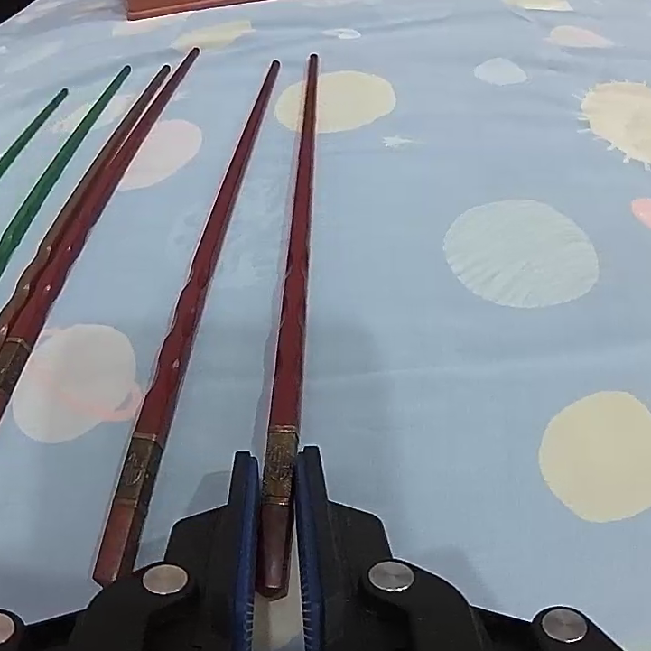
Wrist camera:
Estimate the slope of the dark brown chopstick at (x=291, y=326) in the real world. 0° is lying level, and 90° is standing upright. 0 deg
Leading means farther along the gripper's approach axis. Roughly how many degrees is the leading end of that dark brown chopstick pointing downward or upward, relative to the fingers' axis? up by 38 deg
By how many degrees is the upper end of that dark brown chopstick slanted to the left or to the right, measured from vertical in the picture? right by 5 deg
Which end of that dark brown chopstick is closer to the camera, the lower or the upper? lower
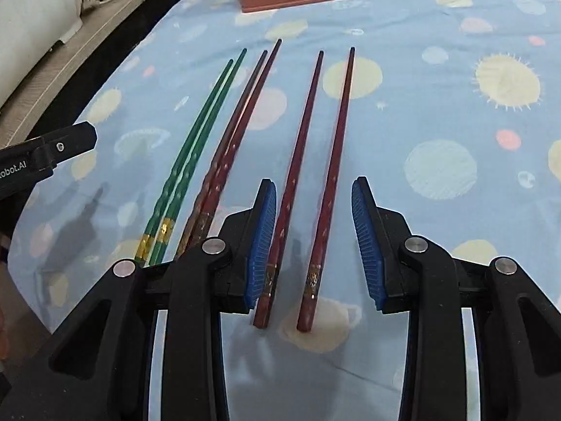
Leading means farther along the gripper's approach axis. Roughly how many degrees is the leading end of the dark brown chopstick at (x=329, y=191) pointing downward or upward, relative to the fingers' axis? up by 34 deg
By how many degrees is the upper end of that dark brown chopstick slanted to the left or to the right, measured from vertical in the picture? right by 10 deg
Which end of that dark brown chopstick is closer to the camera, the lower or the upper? lower
